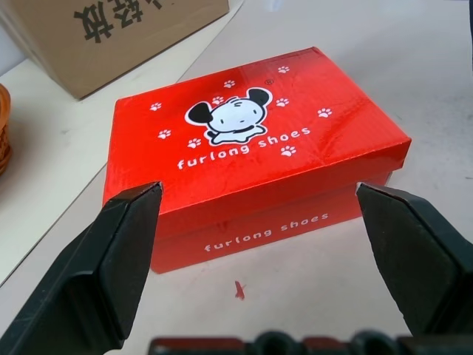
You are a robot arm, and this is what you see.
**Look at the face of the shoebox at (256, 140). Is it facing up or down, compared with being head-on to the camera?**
Up

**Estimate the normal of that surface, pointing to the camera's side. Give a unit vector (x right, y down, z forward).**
x=-0.17, y=-0.67, z=-0.72

